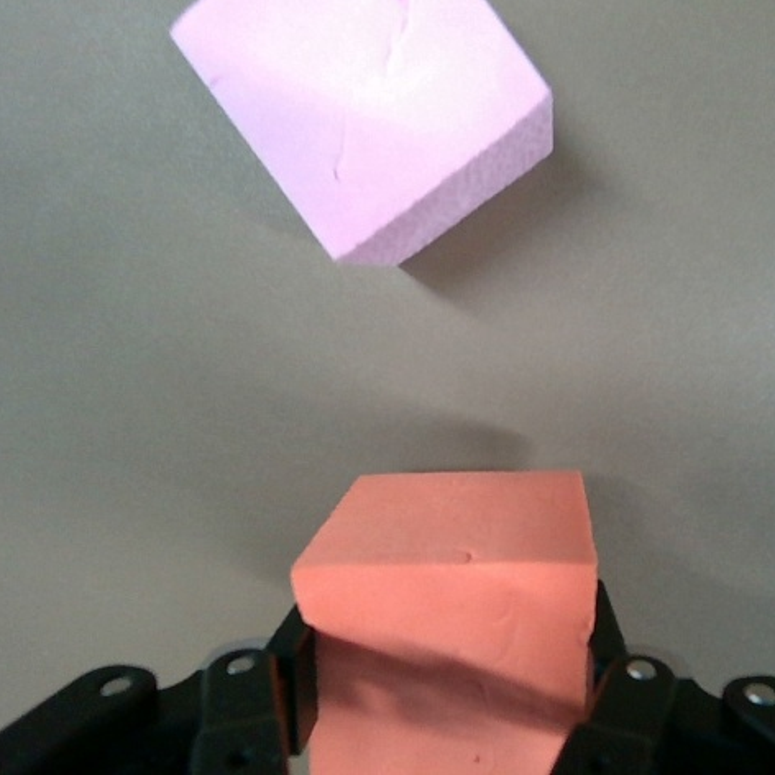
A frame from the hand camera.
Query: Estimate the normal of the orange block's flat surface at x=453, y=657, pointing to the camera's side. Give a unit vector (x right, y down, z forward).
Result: x=-0.20, y=0.26, z=-0.95
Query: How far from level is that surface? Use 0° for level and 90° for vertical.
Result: 6 deg
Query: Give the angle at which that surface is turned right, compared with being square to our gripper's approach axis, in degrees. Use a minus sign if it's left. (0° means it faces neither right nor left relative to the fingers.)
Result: -2
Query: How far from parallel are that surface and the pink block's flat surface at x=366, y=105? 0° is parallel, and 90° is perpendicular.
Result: 6 deg
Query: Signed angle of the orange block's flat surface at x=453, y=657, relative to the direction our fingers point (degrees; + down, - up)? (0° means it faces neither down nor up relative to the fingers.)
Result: 10
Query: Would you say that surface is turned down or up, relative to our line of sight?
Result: Down
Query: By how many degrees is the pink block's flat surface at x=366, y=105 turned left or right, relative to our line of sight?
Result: Left by 17 deg
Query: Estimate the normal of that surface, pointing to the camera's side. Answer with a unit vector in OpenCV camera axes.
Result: x=-0.26, y=0.17, z=-0.95
